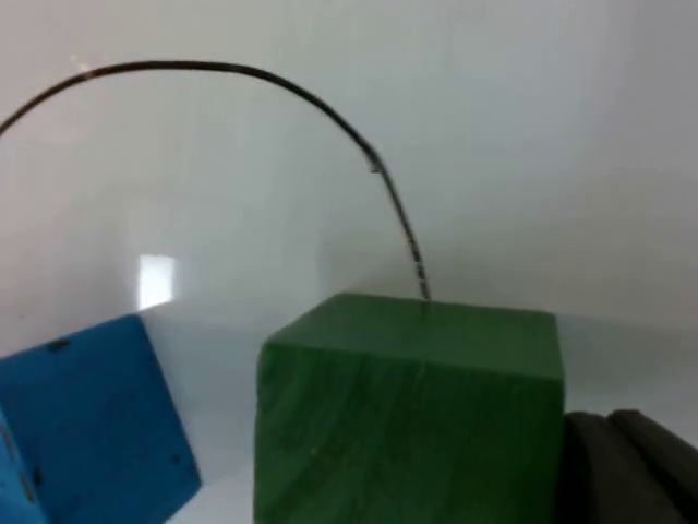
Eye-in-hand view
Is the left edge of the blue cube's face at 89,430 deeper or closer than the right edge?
closer
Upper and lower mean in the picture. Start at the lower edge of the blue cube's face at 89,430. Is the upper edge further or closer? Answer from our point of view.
further
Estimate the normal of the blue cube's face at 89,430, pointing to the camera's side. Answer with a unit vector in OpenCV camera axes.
[0.89, -0.33, -0.32]
